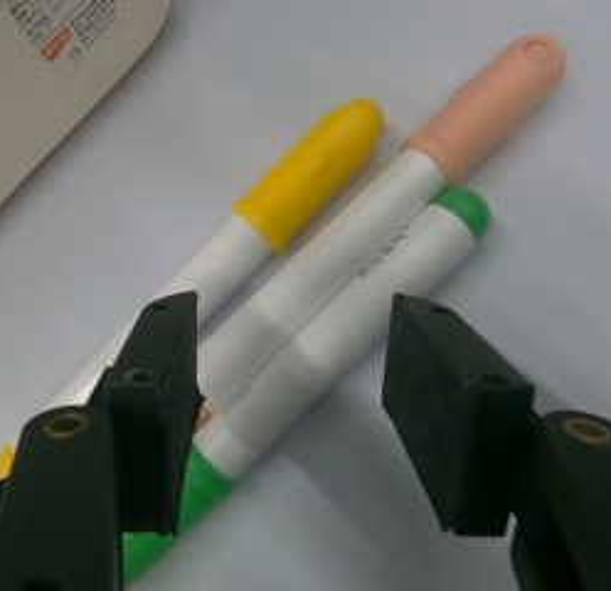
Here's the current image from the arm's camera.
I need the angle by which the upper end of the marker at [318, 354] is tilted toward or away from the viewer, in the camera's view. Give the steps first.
Ends: upper [473, 192]; lower [165, 513]
Axis, lower to upper (right, down, forward): (0.69, -0.71, 0.14)
Result: away from the viewer by 5°

